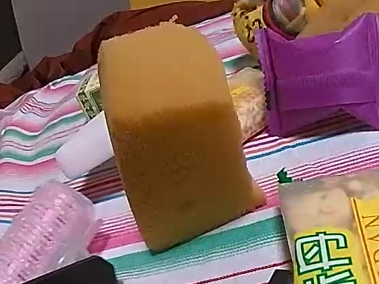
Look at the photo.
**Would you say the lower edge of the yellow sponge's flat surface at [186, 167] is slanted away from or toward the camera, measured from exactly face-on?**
away from the camera

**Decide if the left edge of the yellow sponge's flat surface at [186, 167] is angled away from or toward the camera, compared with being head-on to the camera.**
toward the camera

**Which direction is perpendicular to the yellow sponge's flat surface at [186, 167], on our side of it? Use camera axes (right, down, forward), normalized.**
(0.20, 0.70, -0.69)

